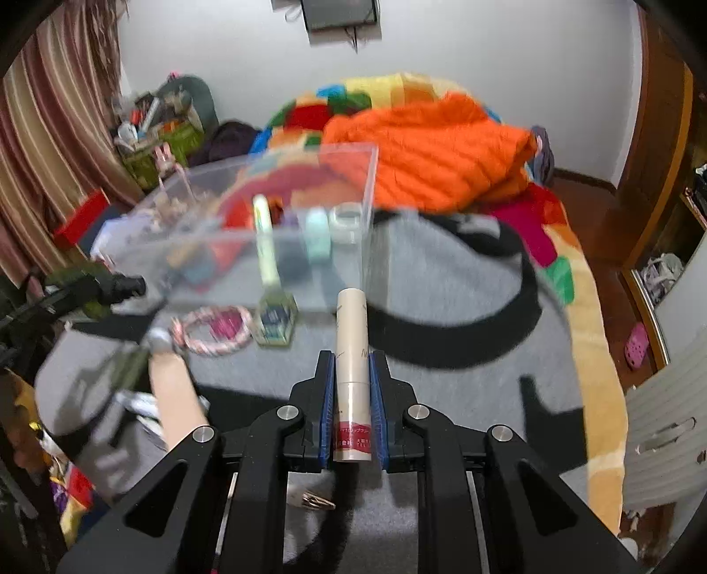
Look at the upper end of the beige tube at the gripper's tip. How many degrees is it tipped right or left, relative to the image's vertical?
left by 1°
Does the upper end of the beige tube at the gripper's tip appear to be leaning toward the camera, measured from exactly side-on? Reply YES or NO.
NO
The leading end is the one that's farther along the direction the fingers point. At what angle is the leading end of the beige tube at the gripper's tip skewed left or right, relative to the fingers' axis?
0°
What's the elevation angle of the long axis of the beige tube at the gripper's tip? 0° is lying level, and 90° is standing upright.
0°
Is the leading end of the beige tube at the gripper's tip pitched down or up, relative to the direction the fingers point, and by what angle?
up by 32°
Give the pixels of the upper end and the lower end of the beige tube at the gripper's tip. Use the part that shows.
x=351, y=288 and x=354, y=462
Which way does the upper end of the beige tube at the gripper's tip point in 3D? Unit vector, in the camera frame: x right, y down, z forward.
x=-0.02, y=-0.72, z=0.69
